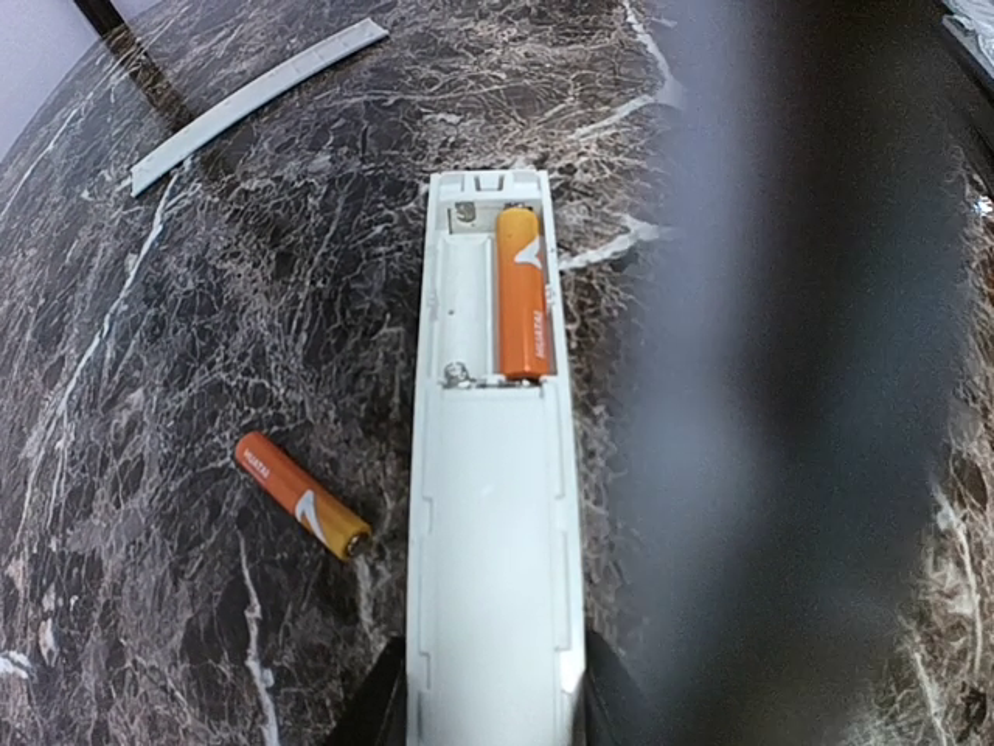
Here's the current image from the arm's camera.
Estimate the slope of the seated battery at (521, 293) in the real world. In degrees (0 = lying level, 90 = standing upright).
2 deg
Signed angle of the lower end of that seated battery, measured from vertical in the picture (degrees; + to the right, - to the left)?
3
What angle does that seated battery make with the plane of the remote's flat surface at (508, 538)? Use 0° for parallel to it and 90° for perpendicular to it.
1 deg
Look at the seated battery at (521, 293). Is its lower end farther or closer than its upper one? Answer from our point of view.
closer
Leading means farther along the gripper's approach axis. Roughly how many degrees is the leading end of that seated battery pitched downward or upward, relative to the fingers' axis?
upward by 38 deg
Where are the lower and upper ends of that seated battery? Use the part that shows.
(525, 380) and (515, 207)
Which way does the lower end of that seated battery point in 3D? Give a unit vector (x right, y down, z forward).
x=0.02, y=0.88, z=-0.47
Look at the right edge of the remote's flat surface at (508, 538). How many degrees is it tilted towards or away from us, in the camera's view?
0 deg
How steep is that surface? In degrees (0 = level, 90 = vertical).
10 deg
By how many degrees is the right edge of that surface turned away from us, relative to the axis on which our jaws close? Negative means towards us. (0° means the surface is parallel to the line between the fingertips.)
-2
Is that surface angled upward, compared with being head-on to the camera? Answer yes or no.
yes
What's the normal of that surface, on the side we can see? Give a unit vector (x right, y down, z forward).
x=-0.03, y=-0.45, z=-0.89
